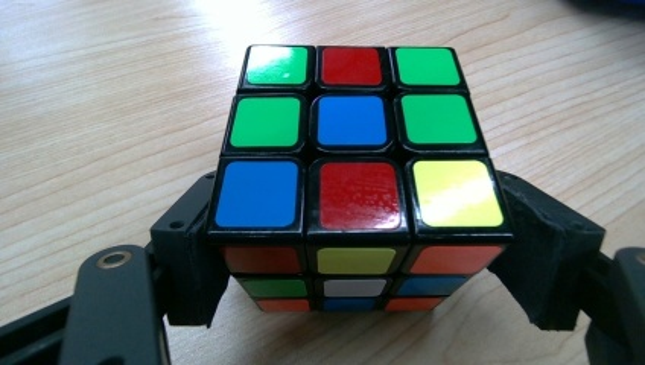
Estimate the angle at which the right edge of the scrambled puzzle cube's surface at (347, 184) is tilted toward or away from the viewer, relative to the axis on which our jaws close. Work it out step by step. Normal (right, down, forward): [-0.03, -0.50, -0.86]
Line between the fingertips: [1.00, 0.00, 0.00]
Result: toward the viewer by 2 degrees
